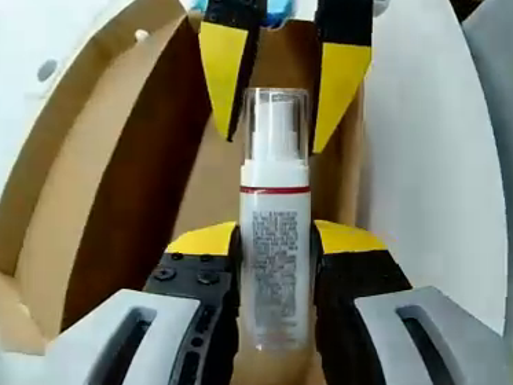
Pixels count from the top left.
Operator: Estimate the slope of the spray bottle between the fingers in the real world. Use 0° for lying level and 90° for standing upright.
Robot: 20 degrees.
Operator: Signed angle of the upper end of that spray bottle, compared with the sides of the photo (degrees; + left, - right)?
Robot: 0
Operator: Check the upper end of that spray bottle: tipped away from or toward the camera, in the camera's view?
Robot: Toward the camera.
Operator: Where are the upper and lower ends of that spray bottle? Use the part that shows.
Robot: (277, 88) and (277, 351)
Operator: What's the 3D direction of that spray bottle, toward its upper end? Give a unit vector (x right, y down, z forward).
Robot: x=0.01, y=-1.00, z=-0.07
